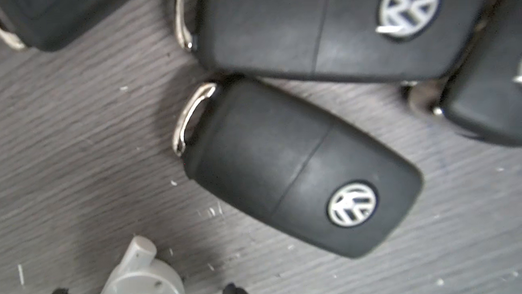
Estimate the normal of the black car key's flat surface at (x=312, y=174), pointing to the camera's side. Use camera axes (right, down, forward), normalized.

x=0.29, y=0.30, z=-0.91

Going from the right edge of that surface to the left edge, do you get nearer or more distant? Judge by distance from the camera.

nearer

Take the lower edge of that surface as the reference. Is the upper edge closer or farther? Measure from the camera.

closer

